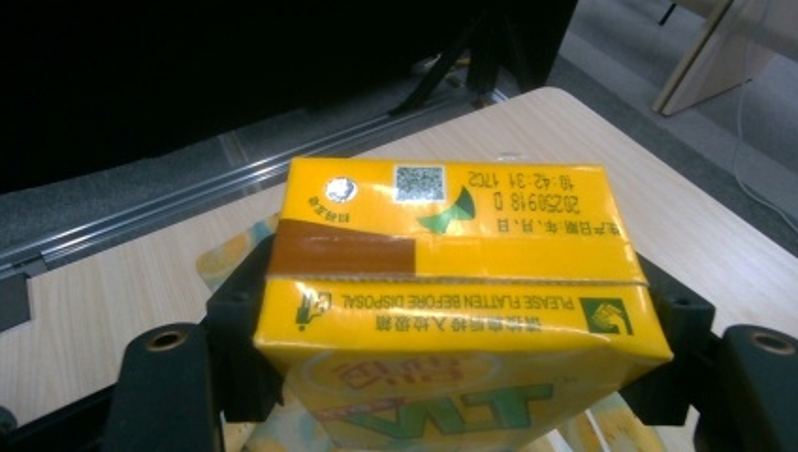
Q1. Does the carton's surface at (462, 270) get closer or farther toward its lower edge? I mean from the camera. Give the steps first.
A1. Normal (right, down, forward): x=0.02, y=-0.53, z=-0.85
Result: Closer

